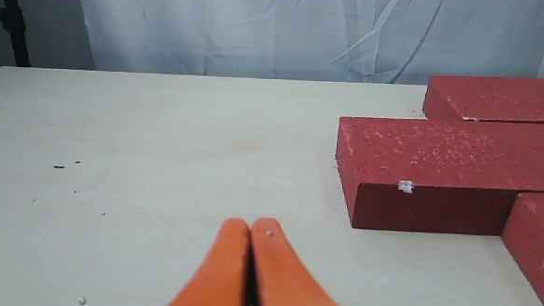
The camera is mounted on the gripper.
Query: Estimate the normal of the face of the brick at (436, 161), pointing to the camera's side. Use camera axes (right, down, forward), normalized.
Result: (0.04, -0.84, -0.54)
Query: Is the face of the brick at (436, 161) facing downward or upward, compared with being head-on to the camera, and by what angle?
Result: 59 degrees up
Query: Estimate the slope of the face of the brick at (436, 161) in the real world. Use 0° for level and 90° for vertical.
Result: 1 degree
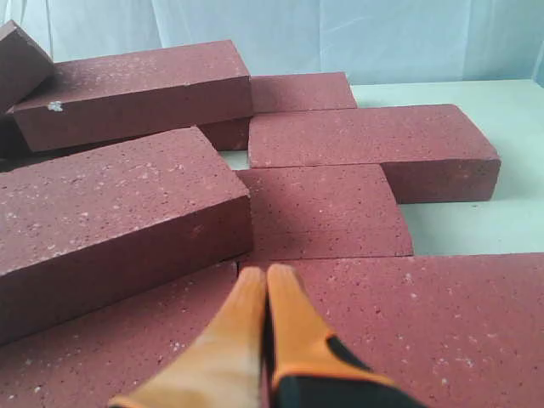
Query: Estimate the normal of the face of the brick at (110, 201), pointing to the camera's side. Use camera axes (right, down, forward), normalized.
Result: (-0.06, -0.78, -0.62)
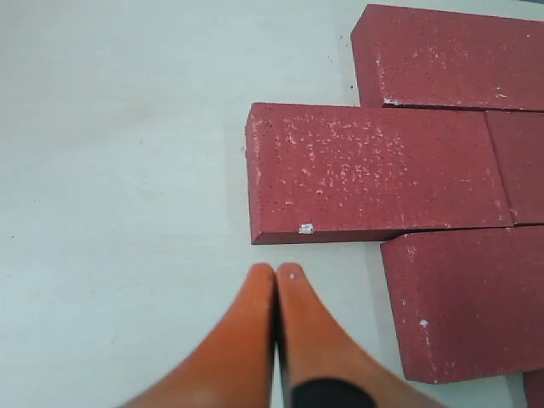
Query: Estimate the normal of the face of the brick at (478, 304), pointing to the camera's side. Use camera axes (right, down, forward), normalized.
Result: (0.19, -0.29, -0.94)
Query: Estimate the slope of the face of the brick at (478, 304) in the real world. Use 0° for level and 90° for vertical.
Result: 1 degree
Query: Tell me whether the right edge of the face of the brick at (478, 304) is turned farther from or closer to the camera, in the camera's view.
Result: farther
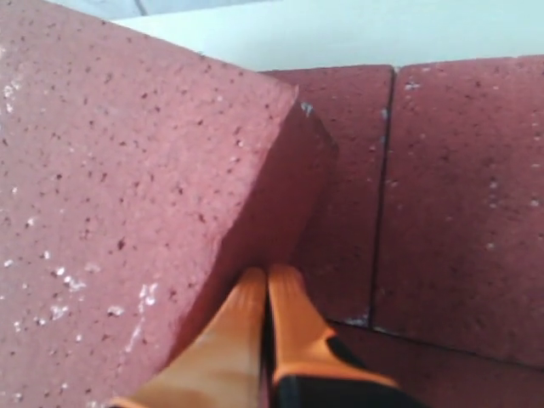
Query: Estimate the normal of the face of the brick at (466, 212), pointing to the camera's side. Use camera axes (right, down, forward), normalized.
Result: (-0.43, -0.19, -0.88)
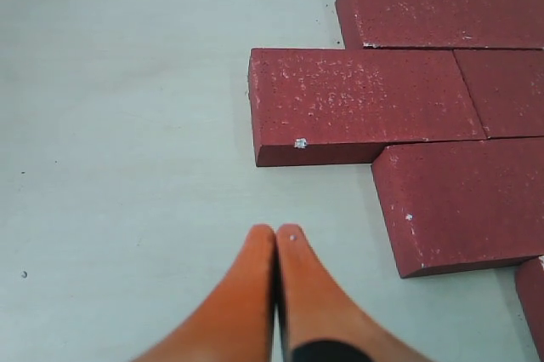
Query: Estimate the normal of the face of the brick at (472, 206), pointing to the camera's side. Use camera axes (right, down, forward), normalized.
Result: (0.13, -0.40, -0.91)
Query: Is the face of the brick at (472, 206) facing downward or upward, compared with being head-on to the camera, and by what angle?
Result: 25 degrees up
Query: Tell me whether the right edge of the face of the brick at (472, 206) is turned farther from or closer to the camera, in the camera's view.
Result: farther
